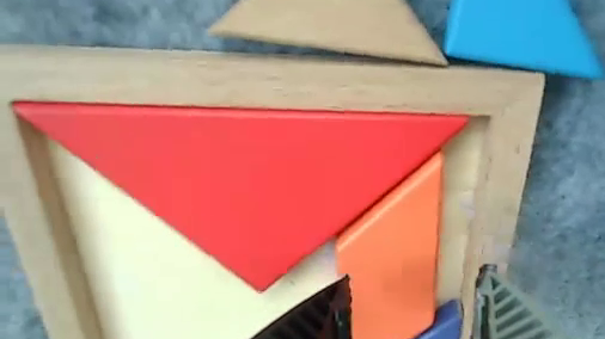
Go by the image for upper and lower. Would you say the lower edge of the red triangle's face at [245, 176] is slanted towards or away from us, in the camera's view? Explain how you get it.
Normal (right, down, forward): x=-0.11, y=0.46, z=-0.88
Result: Away from us

